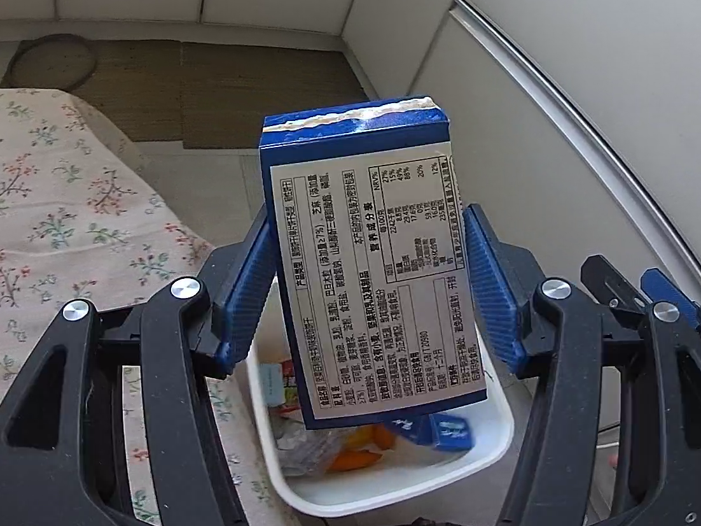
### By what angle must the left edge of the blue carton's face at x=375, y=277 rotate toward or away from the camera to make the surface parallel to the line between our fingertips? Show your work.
Normal (right, down, forward): (0.06, 0.14, -0.99)
Line between the fingertips: (1.00, 0.01, -0.04)
Result: Turn it away from the camera by 6 degrees

